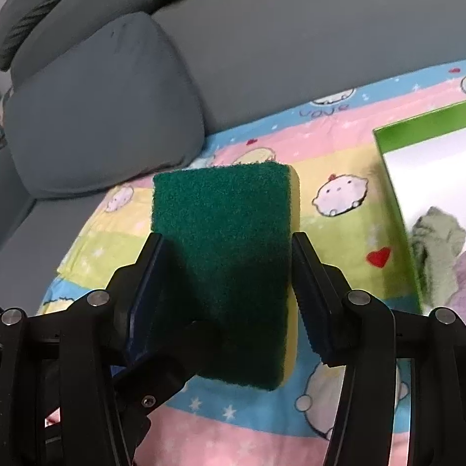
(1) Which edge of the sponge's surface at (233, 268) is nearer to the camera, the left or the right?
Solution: Right
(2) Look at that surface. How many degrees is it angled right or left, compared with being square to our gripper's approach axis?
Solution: Left by 26°
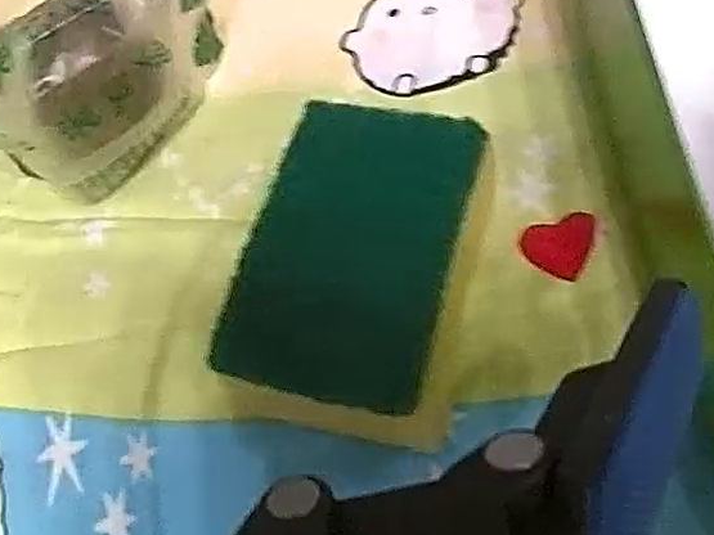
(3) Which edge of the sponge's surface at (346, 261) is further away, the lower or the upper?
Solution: Upper
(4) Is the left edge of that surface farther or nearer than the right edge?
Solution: Farther
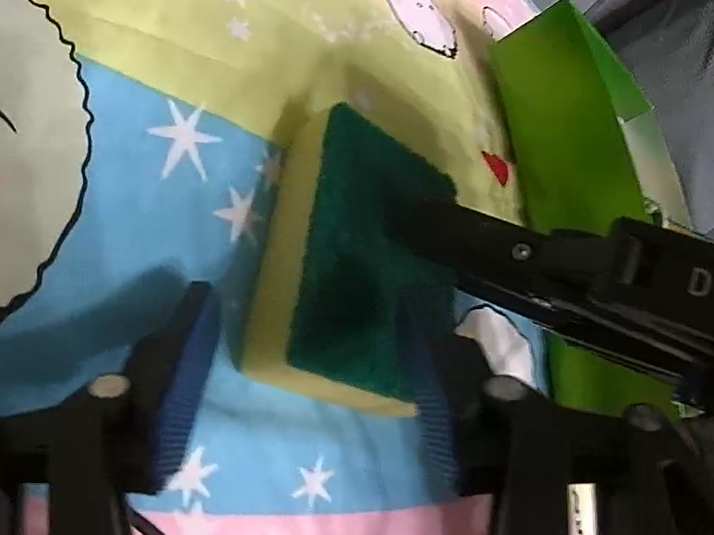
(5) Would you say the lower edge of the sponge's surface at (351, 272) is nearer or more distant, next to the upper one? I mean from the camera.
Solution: Nearer
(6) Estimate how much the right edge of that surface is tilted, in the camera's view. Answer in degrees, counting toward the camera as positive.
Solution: -41
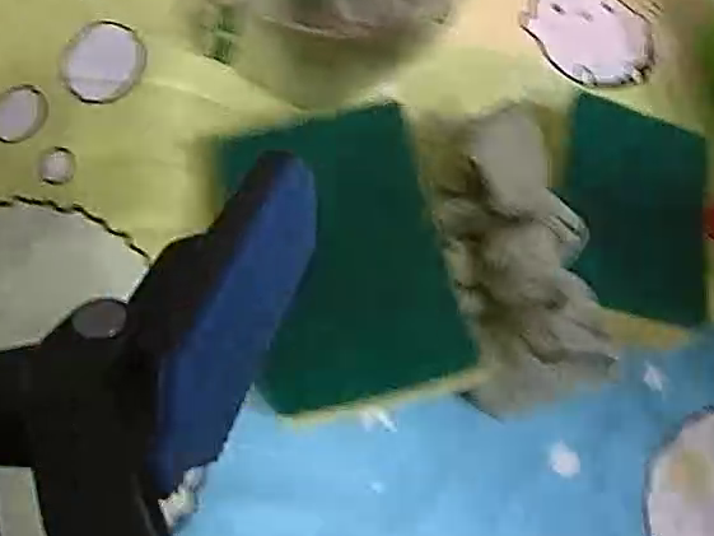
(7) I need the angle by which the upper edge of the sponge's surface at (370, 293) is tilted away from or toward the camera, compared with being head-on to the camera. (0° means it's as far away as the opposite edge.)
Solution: Away by 12°
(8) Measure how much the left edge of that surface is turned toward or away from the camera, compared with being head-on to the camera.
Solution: Away by 5°
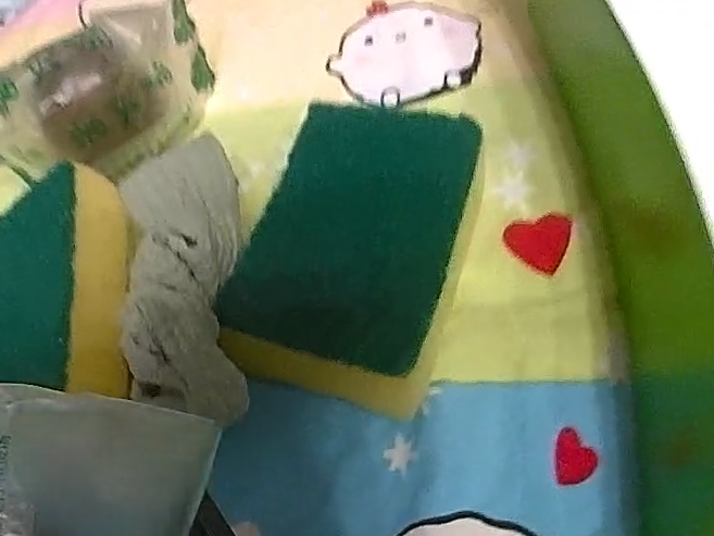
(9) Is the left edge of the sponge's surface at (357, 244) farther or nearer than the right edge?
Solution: Farther
